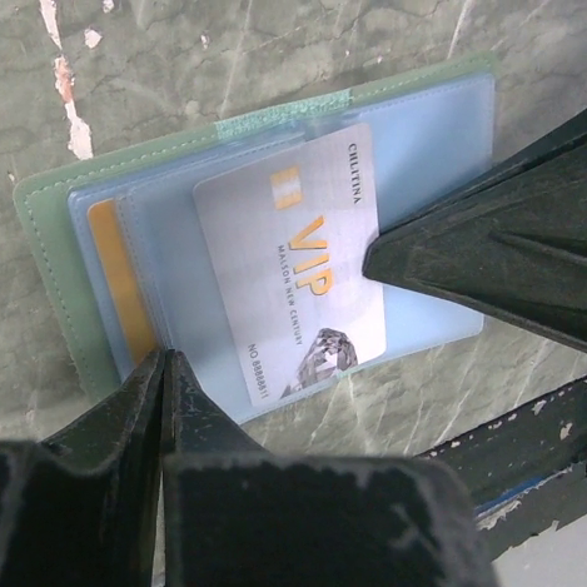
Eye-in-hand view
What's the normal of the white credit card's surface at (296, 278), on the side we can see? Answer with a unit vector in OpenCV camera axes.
[0.50, 0.38, -0.78]
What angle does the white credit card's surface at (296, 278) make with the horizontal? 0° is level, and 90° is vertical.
4°
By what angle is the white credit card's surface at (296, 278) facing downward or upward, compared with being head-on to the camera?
Down by 24°
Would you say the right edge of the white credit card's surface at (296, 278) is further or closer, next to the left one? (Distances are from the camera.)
Further
